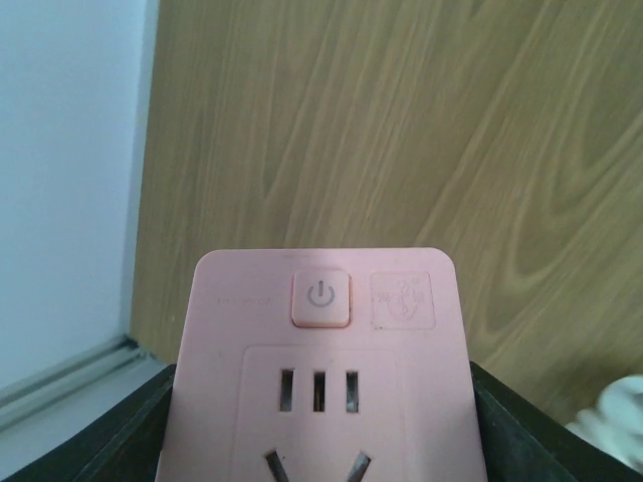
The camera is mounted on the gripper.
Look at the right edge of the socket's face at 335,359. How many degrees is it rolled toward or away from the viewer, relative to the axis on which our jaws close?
toward by 2 deg

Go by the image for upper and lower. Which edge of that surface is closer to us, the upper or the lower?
lower

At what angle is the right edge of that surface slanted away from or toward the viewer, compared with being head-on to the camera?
toward by 1 deg

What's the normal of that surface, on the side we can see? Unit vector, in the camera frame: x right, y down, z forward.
[-0.05, -0.50, -0.86]

